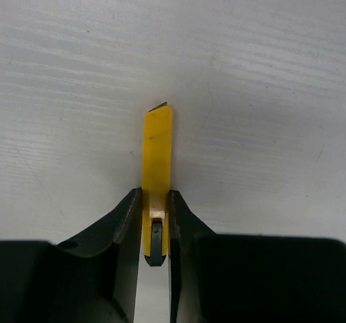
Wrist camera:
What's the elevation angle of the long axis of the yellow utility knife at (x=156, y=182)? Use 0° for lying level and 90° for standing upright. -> 4 degrees
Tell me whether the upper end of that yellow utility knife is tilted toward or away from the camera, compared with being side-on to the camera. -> Toward
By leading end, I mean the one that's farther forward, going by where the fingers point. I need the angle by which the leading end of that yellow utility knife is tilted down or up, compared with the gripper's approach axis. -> 61 degrees up
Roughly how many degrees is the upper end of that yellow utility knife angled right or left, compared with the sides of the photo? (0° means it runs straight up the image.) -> 2 degrees right
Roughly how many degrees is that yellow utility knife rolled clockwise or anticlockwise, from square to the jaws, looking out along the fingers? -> 3 degrees clockwise
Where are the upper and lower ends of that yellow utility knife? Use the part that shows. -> (x=158, y=102) and (x=153, y=266)
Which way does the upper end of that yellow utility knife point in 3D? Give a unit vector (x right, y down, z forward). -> x=0.05, y=-0.94, z=-0.35
